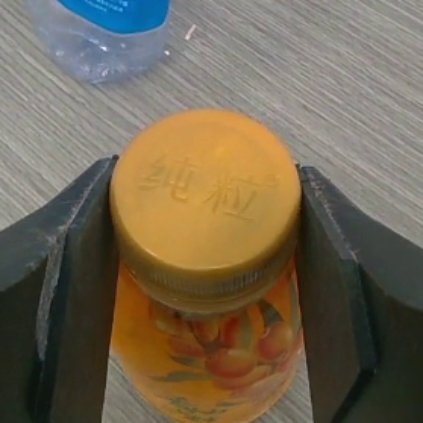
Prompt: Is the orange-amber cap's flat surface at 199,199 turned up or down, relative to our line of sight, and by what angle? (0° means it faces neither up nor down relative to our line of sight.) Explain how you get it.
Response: Normal (right, down, forward): x=0.02, y=-0.44, z=-0.90
Result: 27 deg up

